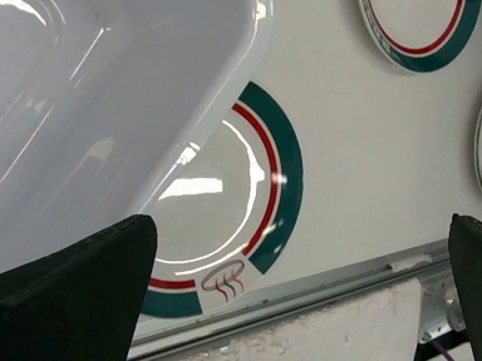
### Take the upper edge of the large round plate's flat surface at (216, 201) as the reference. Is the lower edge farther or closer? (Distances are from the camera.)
Farther.

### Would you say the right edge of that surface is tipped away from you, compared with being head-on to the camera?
Yes.

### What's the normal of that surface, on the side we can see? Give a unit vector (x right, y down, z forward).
(0.49, 0.18, -0.85)

